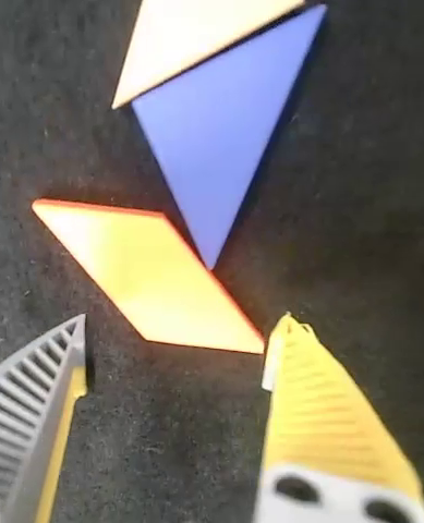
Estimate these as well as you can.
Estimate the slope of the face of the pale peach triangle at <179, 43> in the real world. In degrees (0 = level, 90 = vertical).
7°

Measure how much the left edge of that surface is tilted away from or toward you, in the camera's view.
5° away

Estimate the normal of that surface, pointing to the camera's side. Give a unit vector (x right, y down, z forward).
x=-0.01, y=0.30, z=-0.95

